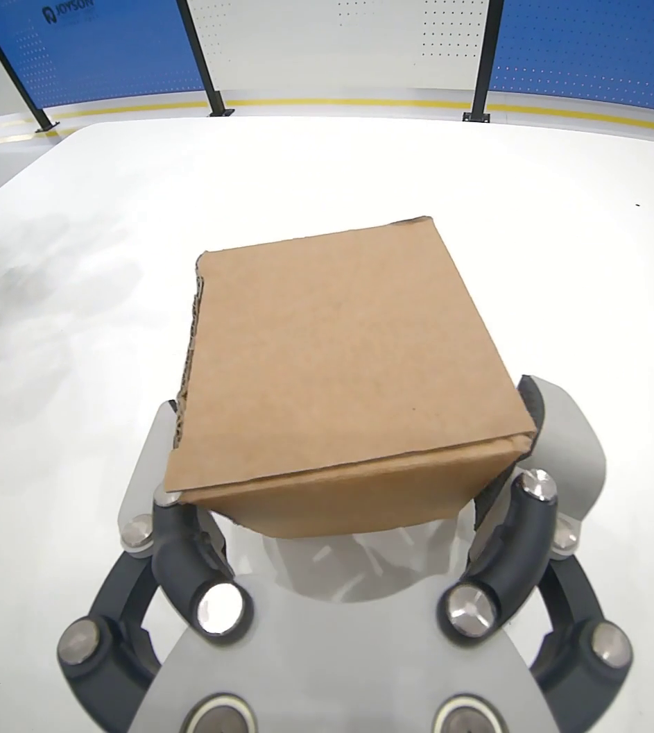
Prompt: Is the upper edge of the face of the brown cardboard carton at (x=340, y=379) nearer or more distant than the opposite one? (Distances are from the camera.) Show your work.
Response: Normal (right, down, forward): (-0.13, -0.52, -0.84)
Result: more distant

